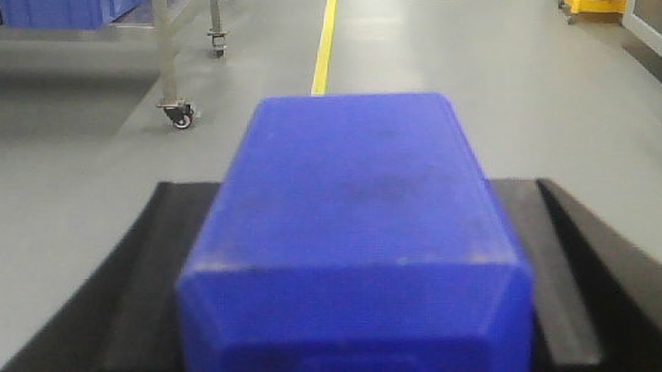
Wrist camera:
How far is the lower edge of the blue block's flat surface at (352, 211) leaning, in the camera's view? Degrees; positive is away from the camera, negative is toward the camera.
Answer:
-54
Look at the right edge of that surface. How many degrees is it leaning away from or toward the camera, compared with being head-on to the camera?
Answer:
6° toward.
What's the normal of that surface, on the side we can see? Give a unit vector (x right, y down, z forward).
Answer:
[-0.08, -0.83, -0.55]
